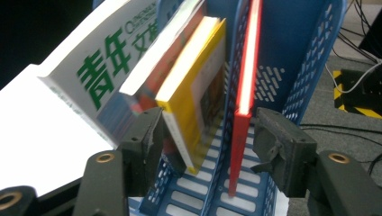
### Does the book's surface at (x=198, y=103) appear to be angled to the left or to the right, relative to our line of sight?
to the right

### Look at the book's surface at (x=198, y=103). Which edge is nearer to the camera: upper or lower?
the upper edge

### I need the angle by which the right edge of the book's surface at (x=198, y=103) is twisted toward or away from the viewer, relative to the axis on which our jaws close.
away from the viewer by 62 deg

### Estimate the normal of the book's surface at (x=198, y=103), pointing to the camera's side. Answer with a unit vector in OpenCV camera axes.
(0.89, 0.28, -0.37)

